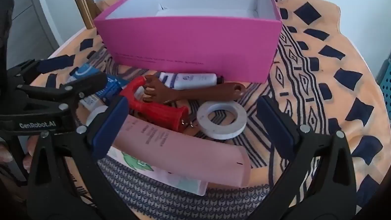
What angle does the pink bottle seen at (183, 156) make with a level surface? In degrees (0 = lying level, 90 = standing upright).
8 deg
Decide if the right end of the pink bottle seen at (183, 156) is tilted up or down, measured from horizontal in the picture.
down
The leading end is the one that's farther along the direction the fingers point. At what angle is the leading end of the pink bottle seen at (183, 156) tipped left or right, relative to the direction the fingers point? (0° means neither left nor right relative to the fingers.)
left by 74 deg
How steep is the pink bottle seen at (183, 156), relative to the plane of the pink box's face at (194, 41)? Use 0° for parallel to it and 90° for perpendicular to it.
1 deg
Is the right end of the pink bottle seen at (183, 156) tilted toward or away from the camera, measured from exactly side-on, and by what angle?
toward by 6 deg
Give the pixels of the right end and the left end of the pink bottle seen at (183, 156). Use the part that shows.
(251, 169) and (119, 129)
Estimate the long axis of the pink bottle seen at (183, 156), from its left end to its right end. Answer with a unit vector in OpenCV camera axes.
(0.96, 0.27, -0.11)
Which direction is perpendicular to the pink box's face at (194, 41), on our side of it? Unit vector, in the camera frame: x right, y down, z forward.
(-0.27, 0.87, -0.42)
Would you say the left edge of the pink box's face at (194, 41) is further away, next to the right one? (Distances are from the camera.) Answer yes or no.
yes
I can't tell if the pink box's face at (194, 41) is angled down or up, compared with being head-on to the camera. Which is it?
down
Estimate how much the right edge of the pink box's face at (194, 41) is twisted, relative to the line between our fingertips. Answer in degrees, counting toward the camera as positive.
16
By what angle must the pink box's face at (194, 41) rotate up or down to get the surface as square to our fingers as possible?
turn it up by 29 deg
